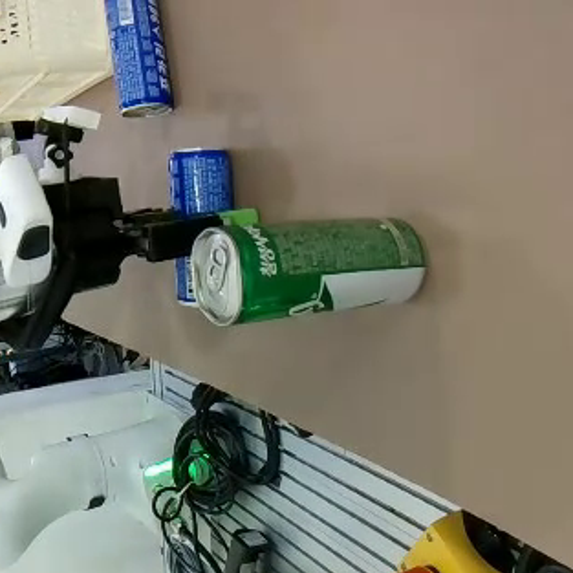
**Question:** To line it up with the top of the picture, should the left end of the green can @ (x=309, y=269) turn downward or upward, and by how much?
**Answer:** Turn it up by 7°

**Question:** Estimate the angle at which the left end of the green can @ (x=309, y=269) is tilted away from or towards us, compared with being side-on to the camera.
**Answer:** Towards by 34°

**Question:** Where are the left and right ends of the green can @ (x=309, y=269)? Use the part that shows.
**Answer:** (x=193, y=284) and (x=424, y=257)

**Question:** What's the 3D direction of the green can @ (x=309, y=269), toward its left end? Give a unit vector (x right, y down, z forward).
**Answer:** (-0.85, 0.12, -0.51)

